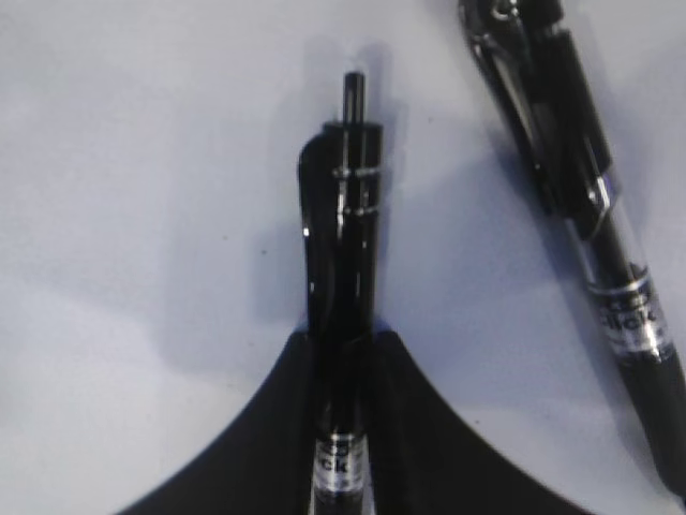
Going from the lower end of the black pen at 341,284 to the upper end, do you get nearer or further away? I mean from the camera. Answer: Nearer.
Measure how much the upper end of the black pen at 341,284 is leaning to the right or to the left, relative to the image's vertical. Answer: Right by 1 degree.
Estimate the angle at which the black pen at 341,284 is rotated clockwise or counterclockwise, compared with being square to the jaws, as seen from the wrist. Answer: CW by 1 degree.
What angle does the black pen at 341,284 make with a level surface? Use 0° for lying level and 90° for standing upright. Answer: 2 degrees.
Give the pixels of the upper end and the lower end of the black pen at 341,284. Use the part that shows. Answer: 344,73 and 338,514
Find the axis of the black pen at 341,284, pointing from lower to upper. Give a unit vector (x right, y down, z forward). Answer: (0.01, -0.94, -0.33)
